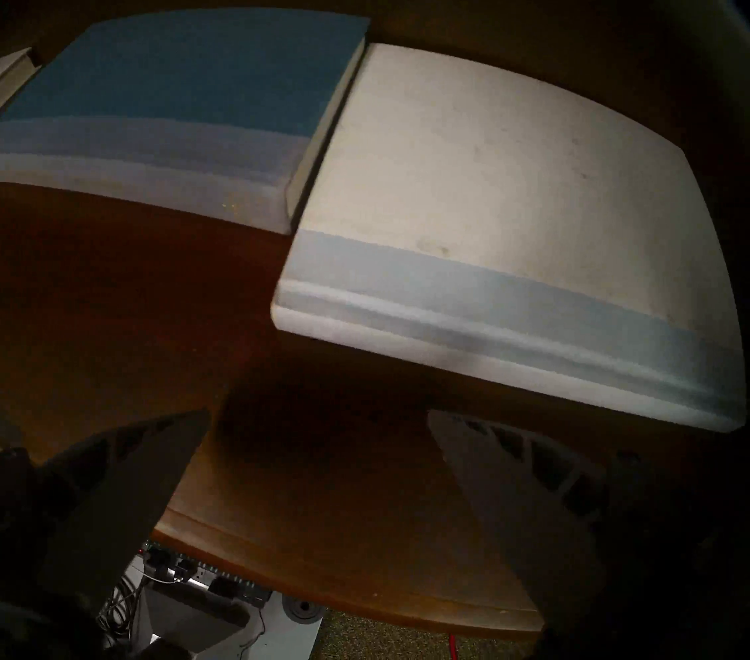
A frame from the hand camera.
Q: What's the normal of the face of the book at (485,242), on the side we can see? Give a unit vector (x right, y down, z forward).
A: (0.13, -0.34, -0.93)
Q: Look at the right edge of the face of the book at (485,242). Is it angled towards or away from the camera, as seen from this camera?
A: Away
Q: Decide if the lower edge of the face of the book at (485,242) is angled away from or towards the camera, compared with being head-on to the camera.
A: Towards
